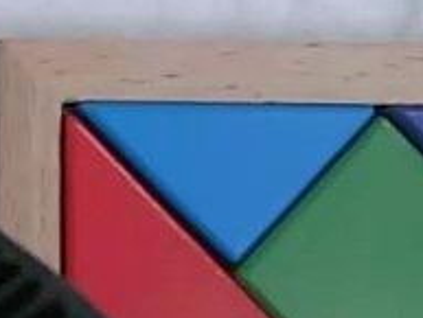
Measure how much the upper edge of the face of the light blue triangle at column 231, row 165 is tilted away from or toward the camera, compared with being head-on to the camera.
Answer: away from the camera by 1 degree
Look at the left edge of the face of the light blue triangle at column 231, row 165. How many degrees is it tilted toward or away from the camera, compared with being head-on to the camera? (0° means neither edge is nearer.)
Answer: toward the camera by 21 degrees
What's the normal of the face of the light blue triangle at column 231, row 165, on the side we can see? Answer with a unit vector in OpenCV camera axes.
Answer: (0.35, -0.02, -0.94)
